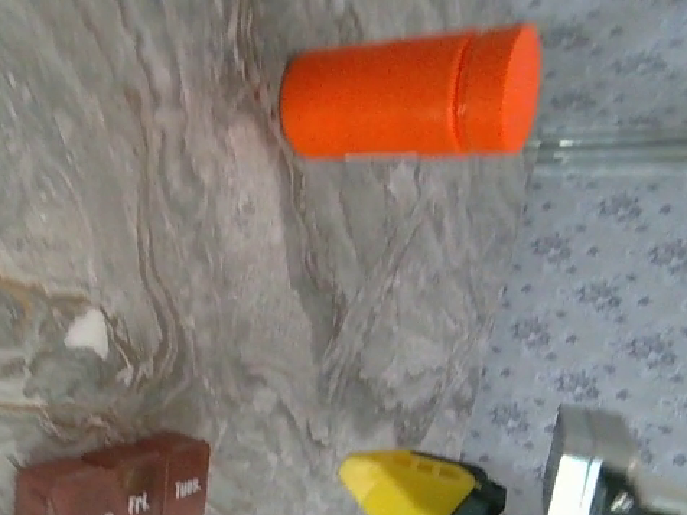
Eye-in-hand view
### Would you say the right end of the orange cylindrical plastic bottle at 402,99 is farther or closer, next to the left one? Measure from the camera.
Closer

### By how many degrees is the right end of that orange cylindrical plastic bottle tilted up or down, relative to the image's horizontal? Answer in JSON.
{"direction": "up", "degrees": 6}

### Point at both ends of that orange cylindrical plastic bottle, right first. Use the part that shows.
538,85 and 280,112

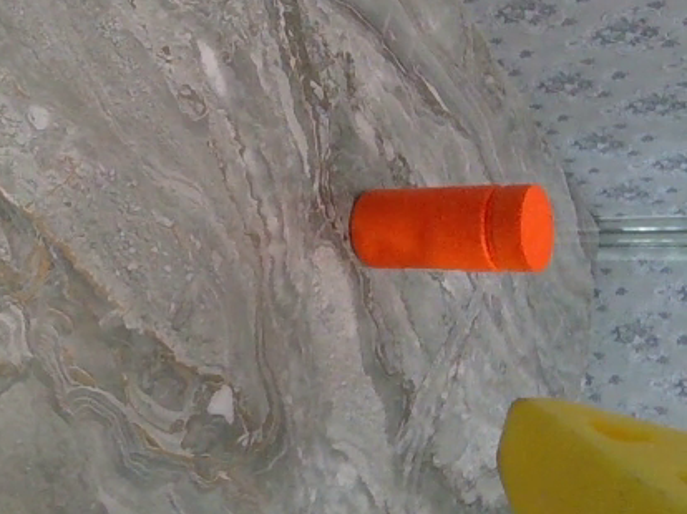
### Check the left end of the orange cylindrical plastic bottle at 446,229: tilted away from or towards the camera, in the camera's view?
Away

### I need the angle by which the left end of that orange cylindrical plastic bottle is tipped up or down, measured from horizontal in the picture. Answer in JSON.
{"direction": "down", "degrees": 1}

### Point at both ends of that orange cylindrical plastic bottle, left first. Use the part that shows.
350,231 and 553,227

